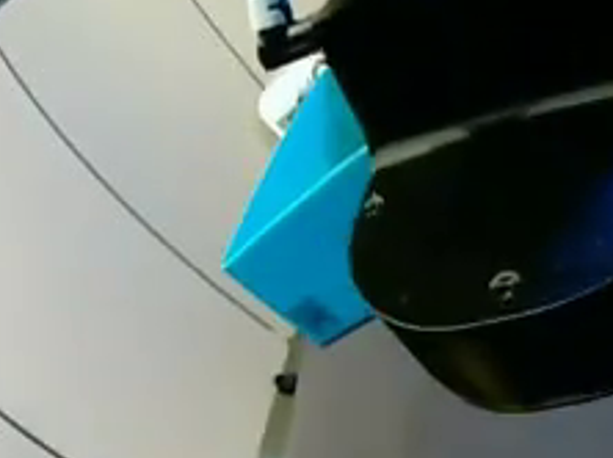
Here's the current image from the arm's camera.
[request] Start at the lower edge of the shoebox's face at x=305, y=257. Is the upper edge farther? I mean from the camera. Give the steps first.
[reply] Normal (right, down, forward): (-0.24, 0.67, -0.70)
Result: No
